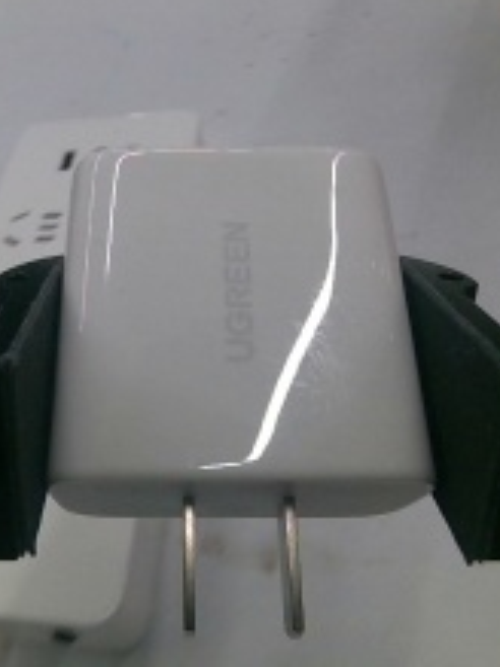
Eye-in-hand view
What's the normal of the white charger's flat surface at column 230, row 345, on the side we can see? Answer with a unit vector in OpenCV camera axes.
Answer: (0.09, -0.41, -0.91)
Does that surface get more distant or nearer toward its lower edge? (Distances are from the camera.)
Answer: nearer
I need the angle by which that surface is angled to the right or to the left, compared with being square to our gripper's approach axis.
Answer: to the left by 2°
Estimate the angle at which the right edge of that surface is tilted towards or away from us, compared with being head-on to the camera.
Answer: away from us by 4°
